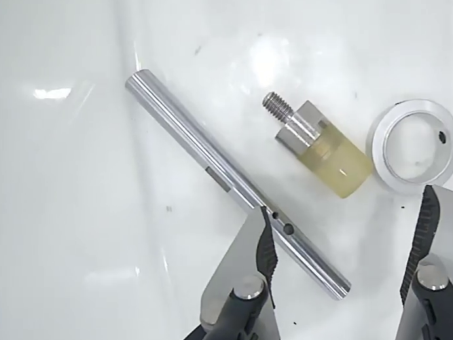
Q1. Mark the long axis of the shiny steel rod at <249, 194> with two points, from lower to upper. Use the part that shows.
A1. <346, 294> and <132, 75>

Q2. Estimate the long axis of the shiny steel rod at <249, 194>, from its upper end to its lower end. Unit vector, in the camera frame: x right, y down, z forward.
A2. (0.67, 0.74, -0.10)

